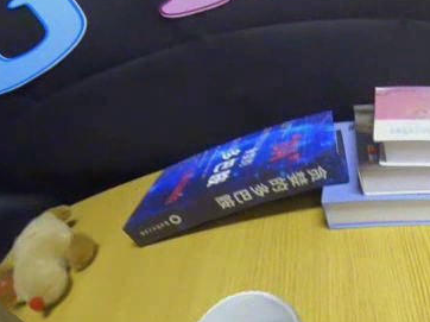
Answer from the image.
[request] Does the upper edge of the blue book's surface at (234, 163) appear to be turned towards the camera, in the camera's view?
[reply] no
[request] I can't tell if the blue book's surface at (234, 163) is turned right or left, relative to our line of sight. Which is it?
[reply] left
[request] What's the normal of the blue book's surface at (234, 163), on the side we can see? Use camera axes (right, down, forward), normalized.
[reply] (-0.52, -0.81, -0.28)
